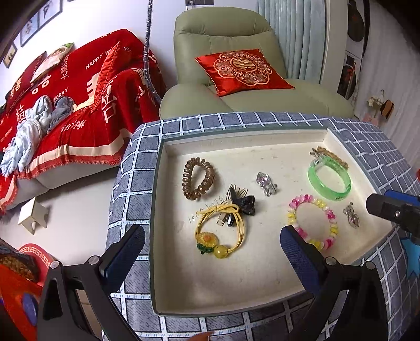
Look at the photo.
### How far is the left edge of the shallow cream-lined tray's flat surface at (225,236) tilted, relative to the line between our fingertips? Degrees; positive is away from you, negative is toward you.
4

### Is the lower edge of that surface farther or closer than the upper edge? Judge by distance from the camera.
Closer

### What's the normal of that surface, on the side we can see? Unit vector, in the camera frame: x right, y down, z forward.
(-0.06, -0.68, -0.73)

